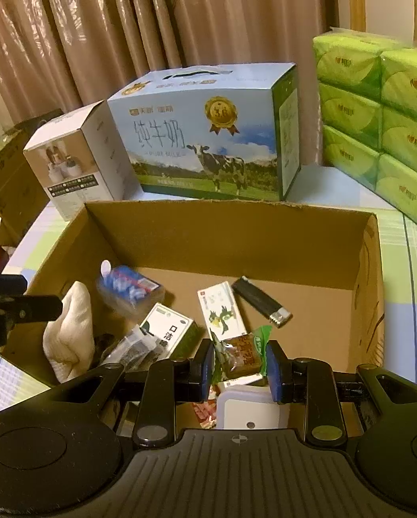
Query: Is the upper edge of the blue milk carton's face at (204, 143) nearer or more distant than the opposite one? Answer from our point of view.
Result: nearer
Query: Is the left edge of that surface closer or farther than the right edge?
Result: farther
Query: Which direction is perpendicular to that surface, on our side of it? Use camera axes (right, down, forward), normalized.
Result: (-0.43, 0.74, -0.52)
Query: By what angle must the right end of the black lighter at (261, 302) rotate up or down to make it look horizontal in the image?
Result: turn it 39° up
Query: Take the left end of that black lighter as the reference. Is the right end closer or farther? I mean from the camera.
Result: closer
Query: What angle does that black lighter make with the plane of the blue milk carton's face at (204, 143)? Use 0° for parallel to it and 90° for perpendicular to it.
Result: 23°
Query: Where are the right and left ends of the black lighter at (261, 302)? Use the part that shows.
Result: (287, 323) and (234, 280)
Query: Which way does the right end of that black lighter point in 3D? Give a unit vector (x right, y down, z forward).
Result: (0.65, 0.52, -0.55)
